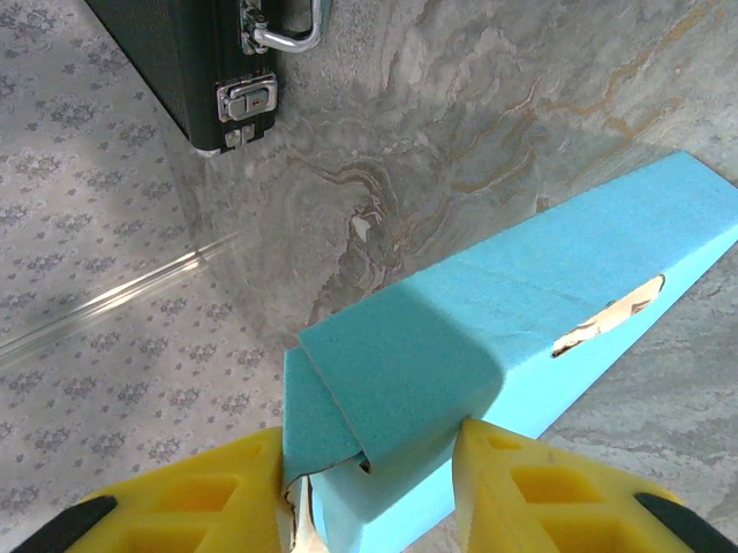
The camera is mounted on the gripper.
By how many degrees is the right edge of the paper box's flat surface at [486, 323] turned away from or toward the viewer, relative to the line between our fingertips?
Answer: away from the viewer by 2 degrees
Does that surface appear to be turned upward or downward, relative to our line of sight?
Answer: upward
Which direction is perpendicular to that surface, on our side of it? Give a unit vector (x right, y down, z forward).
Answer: (0.02, -0.67, -0.74)
